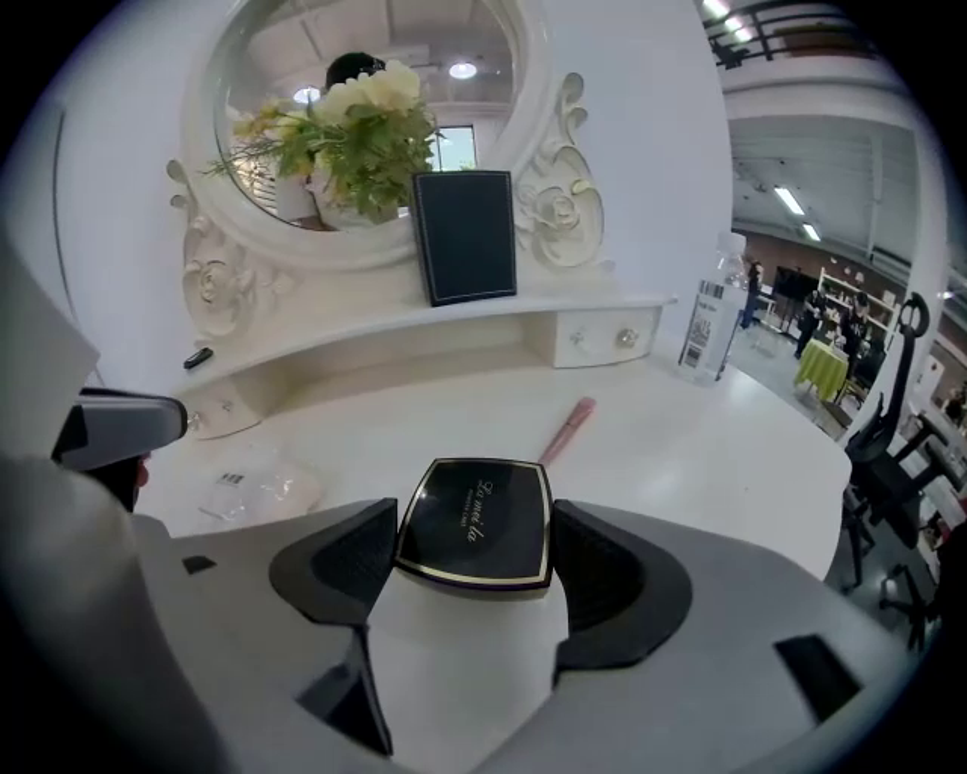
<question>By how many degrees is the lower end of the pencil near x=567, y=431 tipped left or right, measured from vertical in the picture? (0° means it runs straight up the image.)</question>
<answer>36 degrees left</answer>
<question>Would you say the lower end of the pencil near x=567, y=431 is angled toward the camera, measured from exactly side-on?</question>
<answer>yes</answer>
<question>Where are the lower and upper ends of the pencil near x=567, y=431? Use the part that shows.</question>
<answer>x=542, y=465 and x=591, y=397</answer>
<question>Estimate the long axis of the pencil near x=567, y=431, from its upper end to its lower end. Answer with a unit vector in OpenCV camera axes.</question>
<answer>[-0.66, 0.45, -0.60]</answer>
